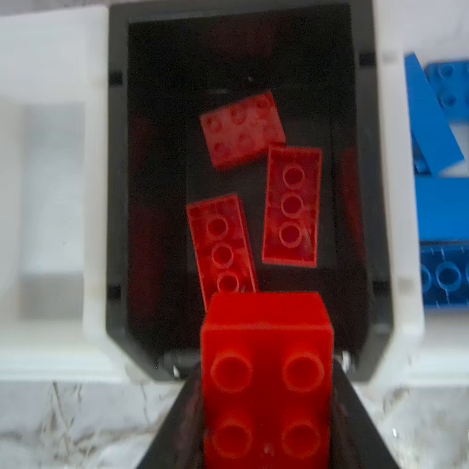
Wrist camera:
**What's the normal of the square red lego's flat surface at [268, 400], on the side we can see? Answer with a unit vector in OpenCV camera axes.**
[-0.12, 0.18, -0.98]

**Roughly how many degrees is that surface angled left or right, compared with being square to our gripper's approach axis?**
2 degrees left

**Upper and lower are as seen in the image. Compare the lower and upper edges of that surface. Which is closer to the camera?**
upper

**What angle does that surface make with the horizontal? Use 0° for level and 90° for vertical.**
10 degrees

